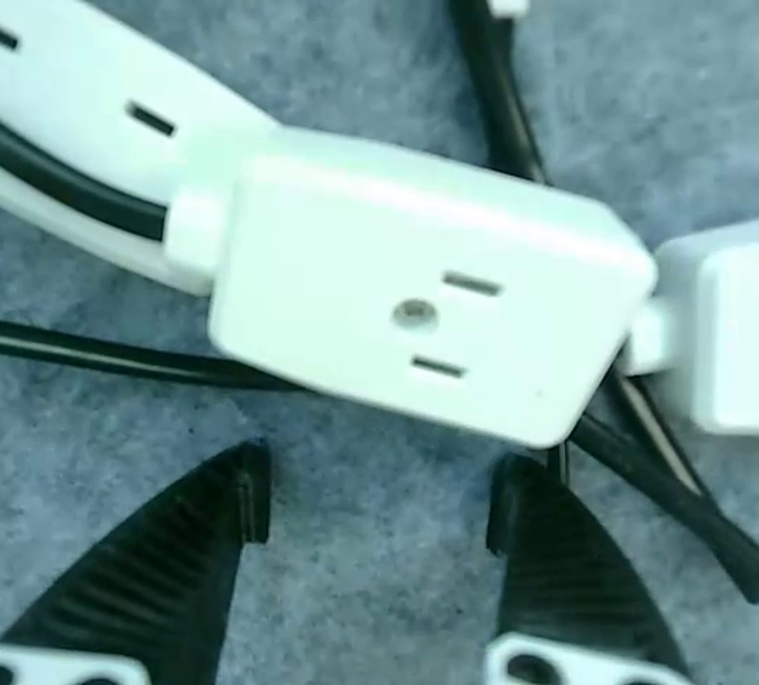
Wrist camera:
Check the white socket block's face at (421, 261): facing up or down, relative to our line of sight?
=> down
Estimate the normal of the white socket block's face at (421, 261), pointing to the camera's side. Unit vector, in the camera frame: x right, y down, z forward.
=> x=-0.03, y=0.37, z=-0.93
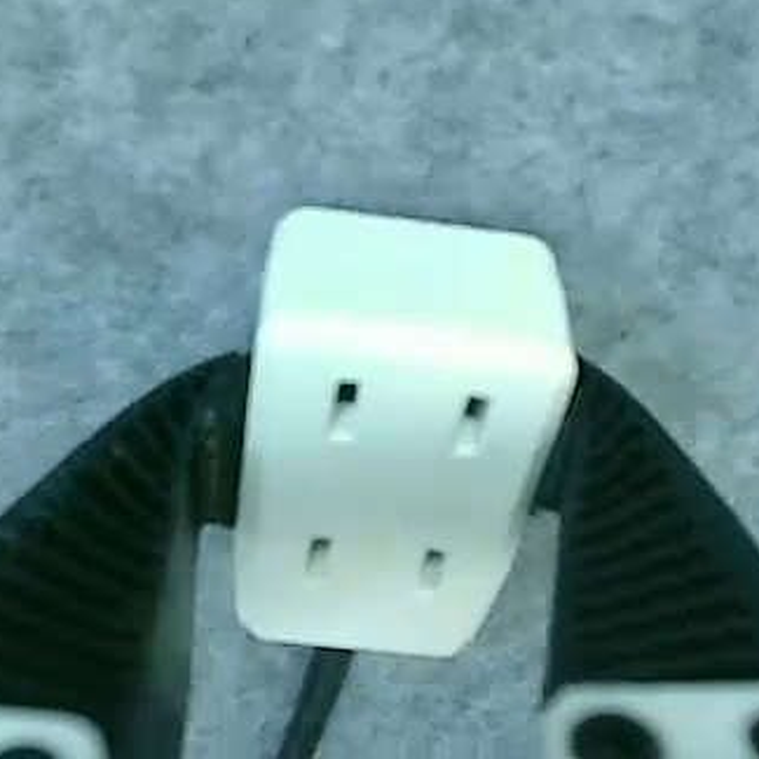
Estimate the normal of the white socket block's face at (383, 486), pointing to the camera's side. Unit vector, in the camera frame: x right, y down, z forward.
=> x=0.00, y=0.68, z=-0.74
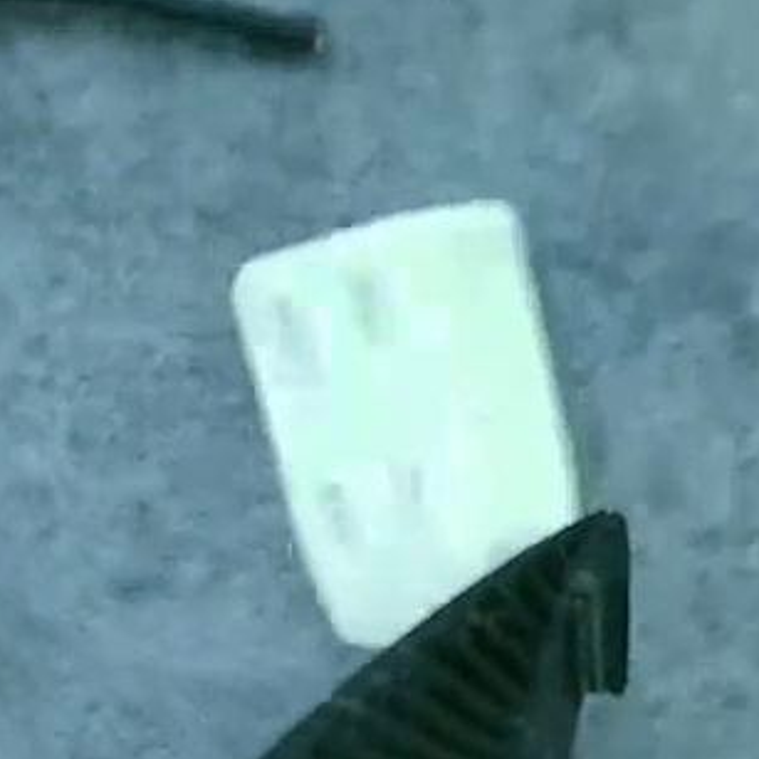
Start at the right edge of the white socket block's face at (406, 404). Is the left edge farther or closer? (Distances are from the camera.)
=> farther
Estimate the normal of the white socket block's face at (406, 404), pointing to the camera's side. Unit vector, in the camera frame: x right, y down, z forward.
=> x=-0.38, y=0.22, z=-0.90
